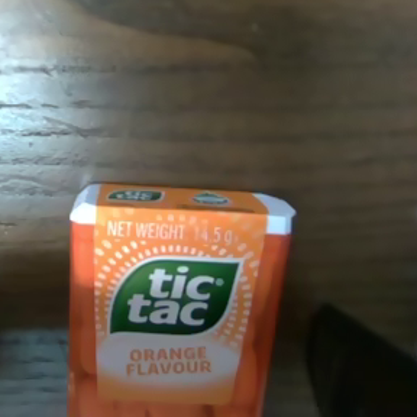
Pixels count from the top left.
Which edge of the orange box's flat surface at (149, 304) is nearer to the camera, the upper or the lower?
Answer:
the upper edge
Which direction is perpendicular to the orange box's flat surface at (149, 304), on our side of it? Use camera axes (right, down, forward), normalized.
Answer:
x=0.17, y=0.28, z=-0.95
